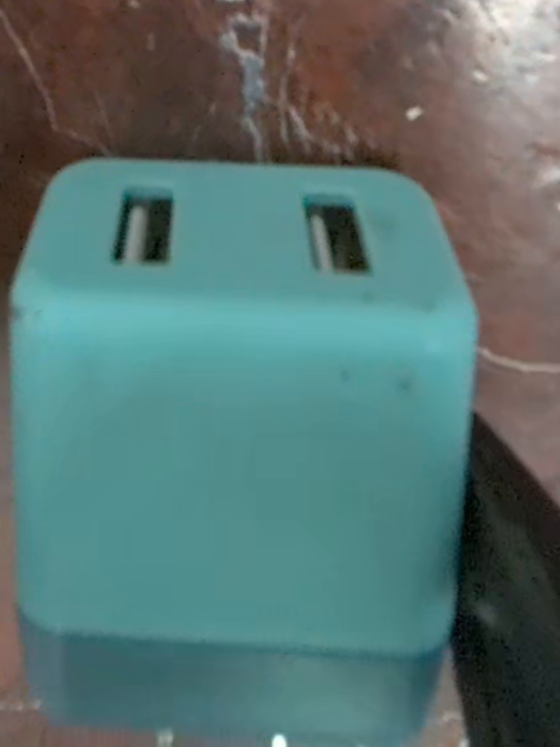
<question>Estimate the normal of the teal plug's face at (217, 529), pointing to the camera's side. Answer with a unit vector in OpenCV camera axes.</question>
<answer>(0.06, 0.60, -0.80)</answer>
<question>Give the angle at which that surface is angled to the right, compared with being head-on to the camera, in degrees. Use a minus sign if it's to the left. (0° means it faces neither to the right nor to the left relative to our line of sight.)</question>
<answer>0</answer>
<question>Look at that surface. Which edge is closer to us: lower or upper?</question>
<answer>the upper edge</answer>
